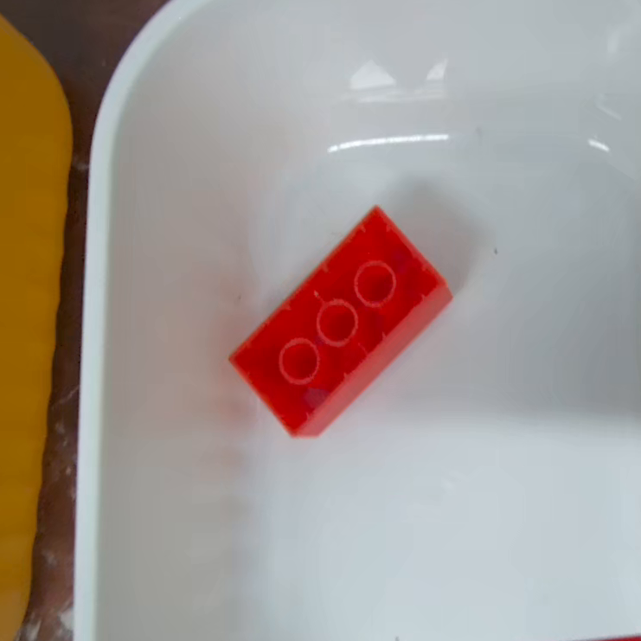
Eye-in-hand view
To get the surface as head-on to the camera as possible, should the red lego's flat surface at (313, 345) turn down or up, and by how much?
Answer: turn it down by 9 degrees
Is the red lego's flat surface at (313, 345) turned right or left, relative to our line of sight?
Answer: left
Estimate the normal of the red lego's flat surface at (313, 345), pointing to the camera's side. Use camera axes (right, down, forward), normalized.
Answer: (-0.28, -0.19, -0.94)
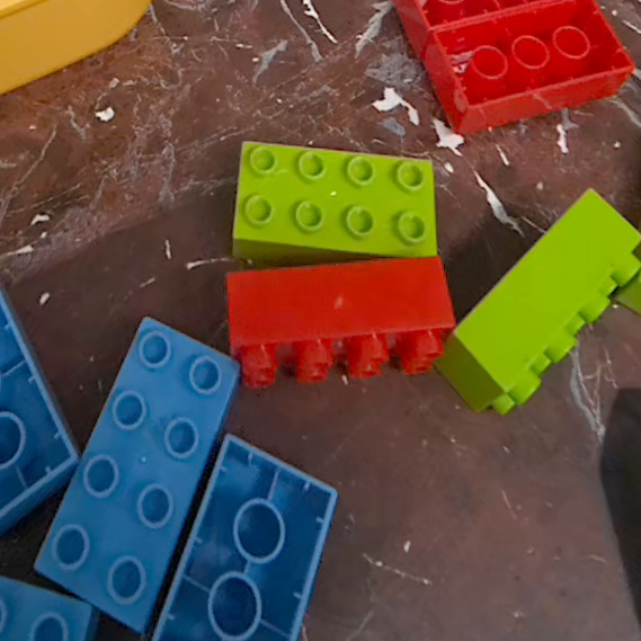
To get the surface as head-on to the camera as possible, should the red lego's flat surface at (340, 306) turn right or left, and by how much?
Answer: turn it left by 7 degrees
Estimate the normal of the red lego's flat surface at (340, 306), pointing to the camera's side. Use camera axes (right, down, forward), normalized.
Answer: (0.10, -0.24, -0.96)
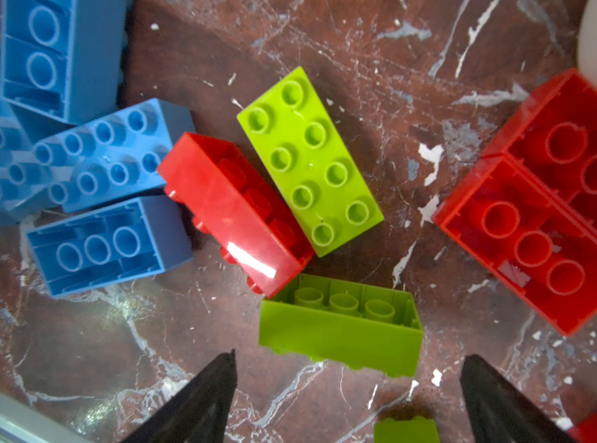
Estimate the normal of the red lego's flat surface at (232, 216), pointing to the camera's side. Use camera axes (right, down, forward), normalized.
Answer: (-0.26, 0.16, -0.95)
